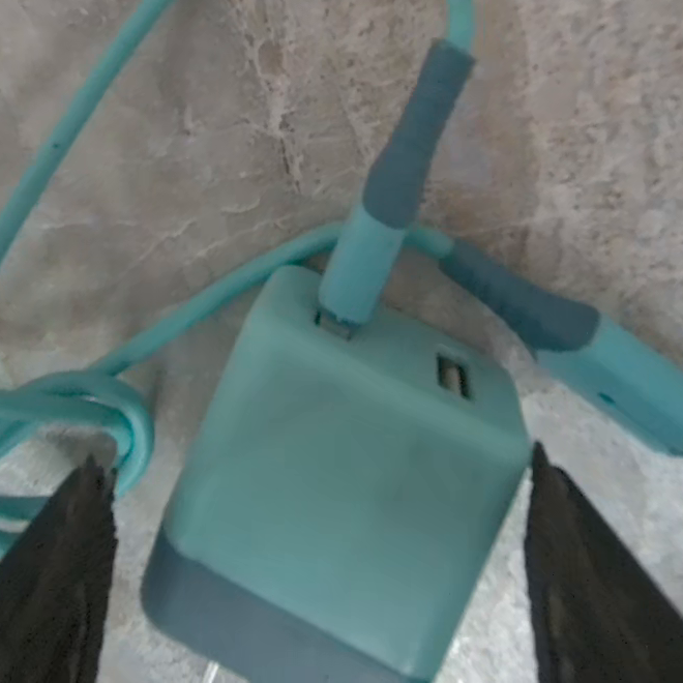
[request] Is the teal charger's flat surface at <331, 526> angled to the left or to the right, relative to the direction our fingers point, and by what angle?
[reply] 4° to the left
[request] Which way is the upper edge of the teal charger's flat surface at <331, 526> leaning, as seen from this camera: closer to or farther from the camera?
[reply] Closer to the camera
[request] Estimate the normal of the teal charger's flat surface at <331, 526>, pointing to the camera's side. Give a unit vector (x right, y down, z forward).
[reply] (-0.02, 0.32, -0.95)
